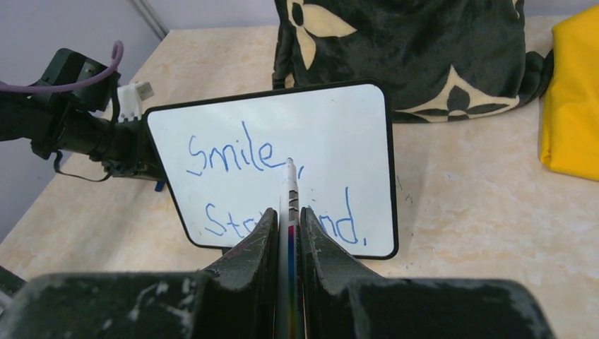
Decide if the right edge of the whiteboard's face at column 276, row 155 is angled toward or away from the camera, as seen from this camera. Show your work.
Normal (right, down, forward): (-0.30, 0.42, -0.86)
Result: toward
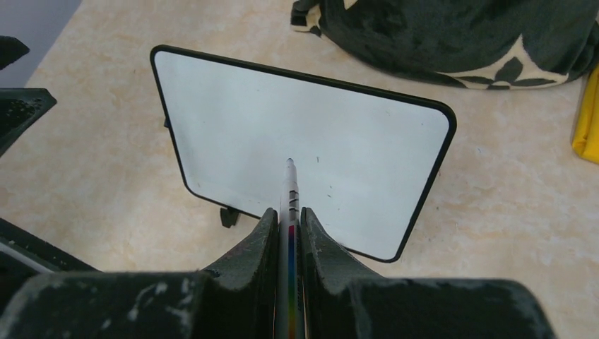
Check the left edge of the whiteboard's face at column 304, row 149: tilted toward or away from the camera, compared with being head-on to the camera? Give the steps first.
Normal (right, down, forward): (-0.38, 0.59, -0.71)
Result: away
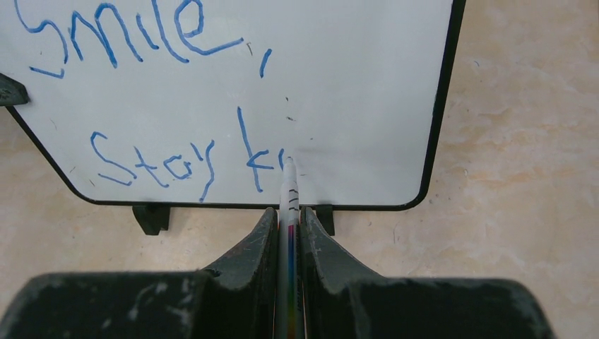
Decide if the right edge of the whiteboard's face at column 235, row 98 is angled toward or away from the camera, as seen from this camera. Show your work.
Normal (right, down, forward): (-0.14, 0.62, -0.77)
Result: toward
